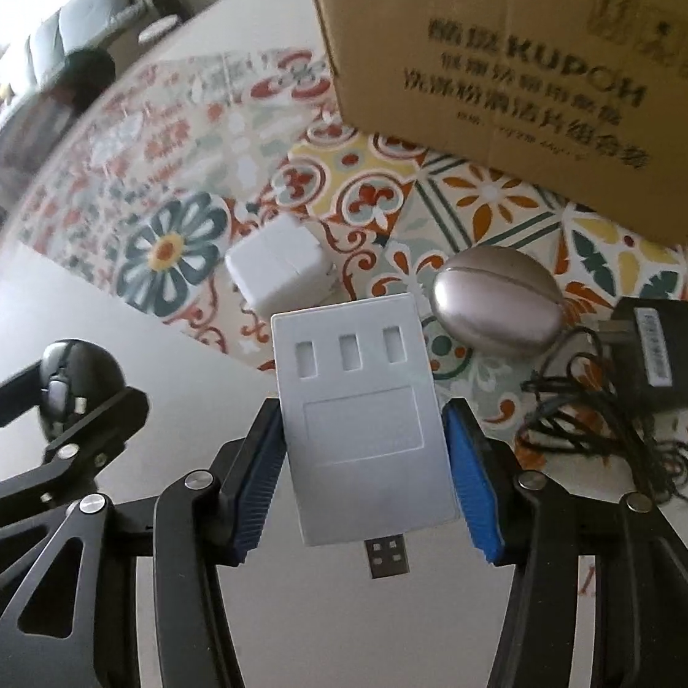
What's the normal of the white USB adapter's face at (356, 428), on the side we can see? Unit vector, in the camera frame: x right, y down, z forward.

(-0.09, -0.26, -0.96)

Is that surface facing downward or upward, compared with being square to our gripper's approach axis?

upward

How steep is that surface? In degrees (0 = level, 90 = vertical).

6 deg

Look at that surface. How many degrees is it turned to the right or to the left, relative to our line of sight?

4 deg to the left

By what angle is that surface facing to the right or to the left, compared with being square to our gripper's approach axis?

3 deg to the left

